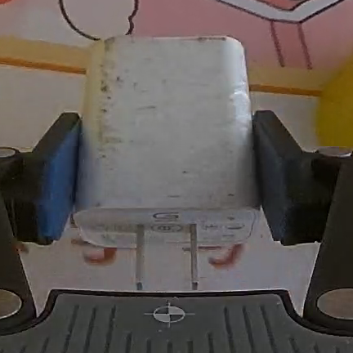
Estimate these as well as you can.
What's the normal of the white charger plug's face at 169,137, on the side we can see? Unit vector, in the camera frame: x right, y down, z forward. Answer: [0.02, -0.37, -0.93]
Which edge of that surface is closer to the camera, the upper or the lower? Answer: Lower
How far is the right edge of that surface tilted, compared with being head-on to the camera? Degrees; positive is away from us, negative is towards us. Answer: 1
